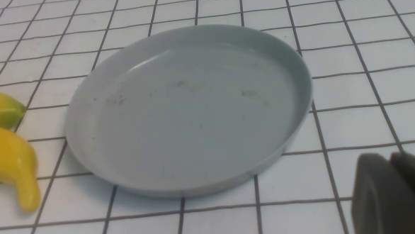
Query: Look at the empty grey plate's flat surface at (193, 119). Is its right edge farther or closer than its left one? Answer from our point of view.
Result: Closer
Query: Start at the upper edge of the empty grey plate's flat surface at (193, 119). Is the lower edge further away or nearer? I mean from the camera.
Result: Nearer
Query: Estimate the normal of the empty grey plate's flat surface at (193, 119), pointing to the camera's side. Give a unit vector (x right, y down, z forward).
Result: x=-0.16, y=-0.72, z=-0.68
